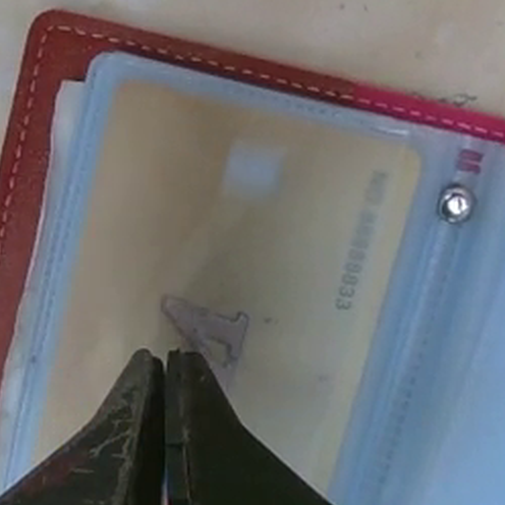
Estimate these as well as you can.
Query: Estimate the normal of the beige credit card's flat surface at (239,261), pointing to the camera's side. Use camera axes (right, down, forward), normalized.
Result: (0.01, 0.17, -0.98)
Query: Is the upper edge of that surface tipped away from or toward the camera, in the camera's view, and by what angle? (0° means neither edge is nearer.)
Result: toward by 11 degrees
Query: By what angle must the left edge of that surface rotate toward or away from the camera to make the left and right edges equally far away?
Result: 0 degrees
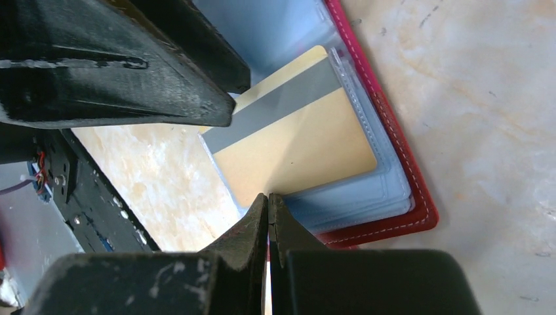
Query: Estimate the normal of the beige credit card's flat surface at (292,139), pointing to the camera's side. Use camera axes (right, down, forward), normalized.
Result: (-0.50, 0.28, -0.82)
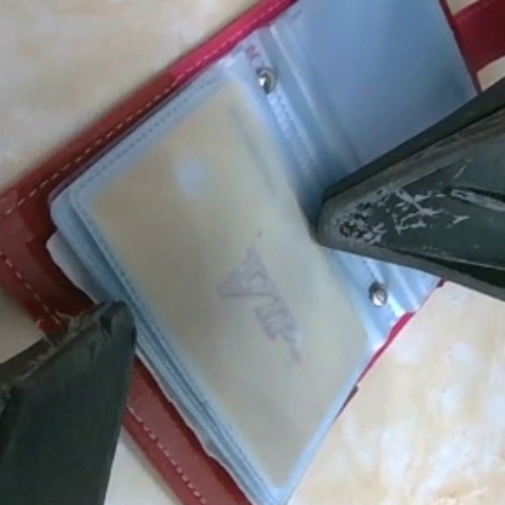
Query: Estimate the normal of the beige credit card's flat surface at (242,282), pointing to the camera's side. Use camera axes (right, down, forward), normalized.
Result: (0.65, -0.02, -0.76)
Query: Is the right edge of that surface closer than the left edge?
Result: no
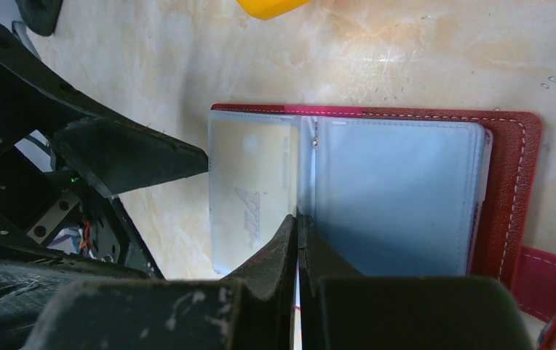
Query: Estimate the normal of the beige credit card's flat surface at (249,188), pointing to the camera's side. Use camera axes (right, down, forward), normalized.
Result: (-0.63, 0.16, -0.76)
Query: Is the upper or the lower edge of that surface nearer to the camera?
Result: upper
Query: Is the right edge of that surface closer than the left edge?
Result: yes
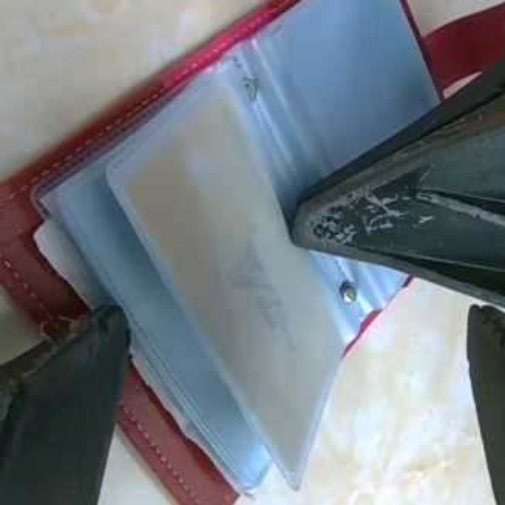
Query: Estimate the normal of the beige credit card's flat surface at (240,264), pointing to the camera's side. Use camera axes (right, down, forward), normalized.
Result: (0.81, -0.12, -0.57)
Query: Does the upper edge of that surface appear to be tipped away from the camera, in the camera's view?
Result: yes
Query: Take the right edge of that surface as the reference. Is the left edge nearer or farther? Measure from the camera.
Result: nearer
